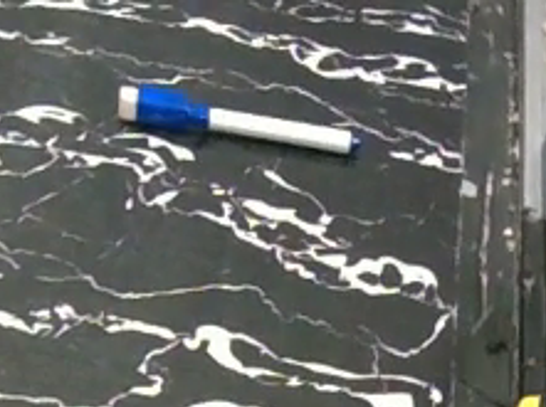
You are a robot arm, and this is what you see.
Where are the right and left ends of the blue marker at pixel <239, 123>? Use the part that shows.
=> <355, 145> and <119, 101>
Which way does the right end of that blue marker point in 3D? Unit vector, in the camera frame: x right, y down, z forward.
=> x=0.98, y=0.13, z=0.14
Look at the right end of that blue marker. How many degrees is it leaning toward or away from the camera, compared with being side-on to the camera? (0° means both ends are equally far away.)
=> 6° away from the camera
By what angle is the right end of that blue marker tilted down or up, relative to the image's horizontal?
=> 10° down
